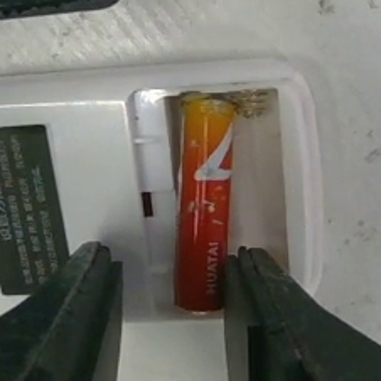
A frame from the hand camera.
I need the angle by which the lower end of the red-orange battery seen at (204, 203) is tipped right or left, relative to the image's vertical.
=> Left by 5 degrees
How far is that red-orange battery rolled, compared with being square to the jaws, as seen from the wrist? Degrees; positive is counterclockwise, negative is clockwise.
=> -5
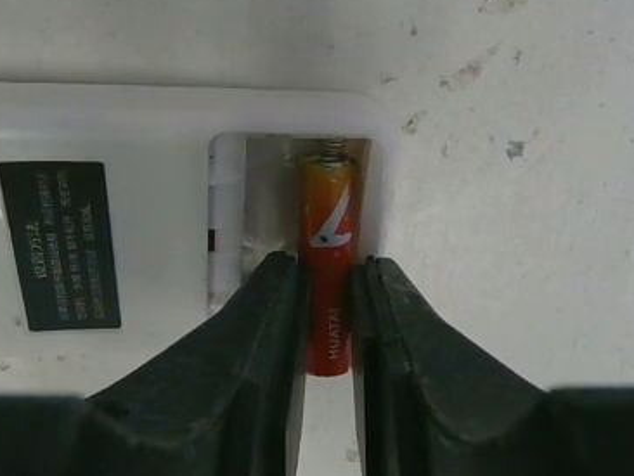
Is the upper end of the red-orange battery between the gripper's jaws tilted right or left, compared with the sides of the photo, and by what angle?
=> 0 degrees
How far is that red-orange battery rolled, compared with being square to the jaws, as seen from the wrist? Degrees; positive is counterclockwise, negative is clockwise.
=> 0
